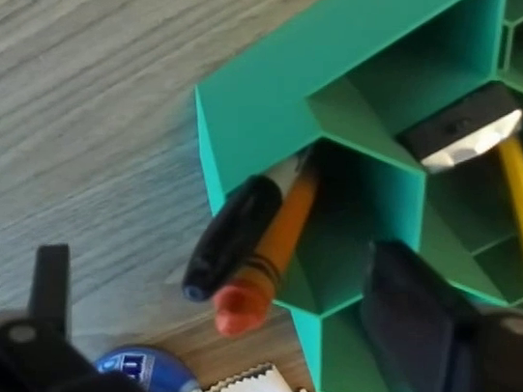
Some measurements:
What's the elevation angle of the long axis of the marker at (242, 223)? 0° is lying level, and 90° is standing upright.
60 degrees
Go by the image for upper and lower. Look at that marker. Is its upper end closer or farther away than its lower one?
farther away
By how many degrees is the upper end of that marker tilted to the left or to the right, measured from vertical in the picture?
38 degrees right
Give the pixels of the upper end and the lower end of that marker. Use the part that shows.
(301, 147) and (185, 297)
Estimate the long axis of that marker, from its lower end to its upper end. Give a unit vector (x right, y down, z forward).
[0.38, -0.51, 0.77]
